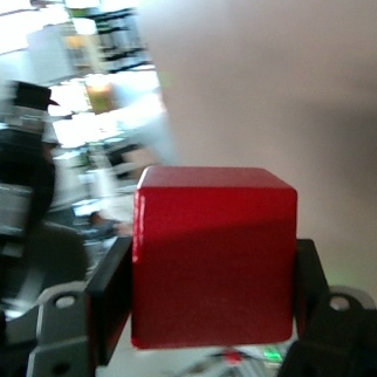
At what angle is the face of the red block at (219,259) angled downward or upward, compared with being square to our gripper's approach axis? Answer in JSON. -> {"direction": "up", "degrees": 9}
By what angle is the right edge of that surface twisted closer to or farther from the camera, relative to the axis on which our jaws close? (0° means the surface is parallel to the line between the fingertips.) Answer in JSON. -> {"direction": "farther", "degrees": 6}
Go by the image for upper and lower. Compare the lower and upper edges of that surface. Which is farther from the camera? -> the lower edge
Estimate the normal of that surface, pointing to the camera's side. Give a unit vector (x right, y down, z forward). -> [-0.02, 0.16, -0.99]
